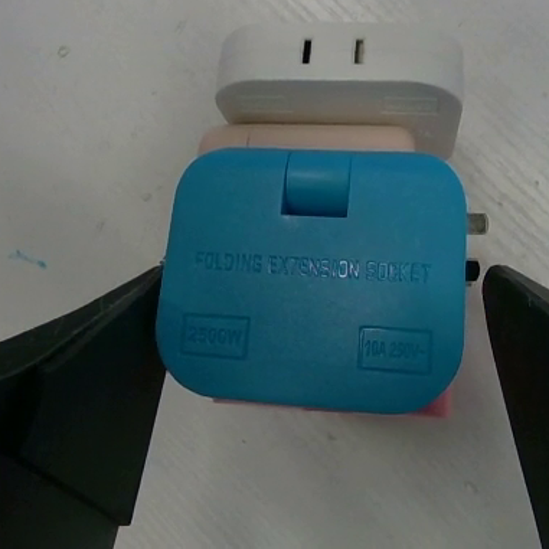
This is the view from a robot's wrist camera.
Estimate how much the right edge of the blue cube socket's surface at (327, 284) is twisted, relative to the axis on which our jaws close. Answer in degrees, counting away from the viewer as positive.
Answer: -8
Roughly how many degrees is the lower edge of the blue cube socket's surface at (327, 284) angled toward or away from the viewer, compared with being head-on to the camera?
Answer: Toward by 5 degrees
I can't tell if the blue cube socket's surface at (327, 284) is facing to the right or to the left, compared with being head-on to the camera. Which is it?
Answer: Left
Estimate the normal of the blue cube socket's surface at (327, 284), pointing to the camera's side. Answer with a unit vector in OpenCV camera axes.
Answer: x=-0.24, y=-0.11, z=-0.96
